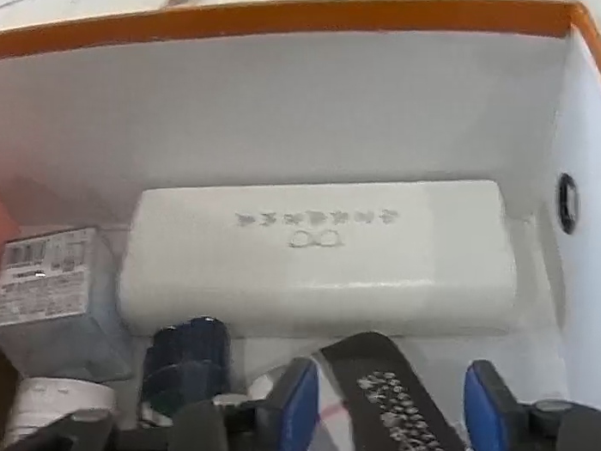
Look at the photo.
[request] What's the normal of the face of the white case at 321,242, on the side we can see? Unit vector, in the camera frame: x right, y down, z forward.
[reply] x=-0.12, y=-0.57, z=-0.81
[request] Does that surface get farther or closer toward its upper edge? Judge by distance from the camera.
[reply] Farther
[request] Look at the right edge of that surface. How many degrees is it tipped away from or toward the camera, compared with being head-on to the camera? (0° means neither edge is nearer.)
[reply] 7 degrees toward the camera
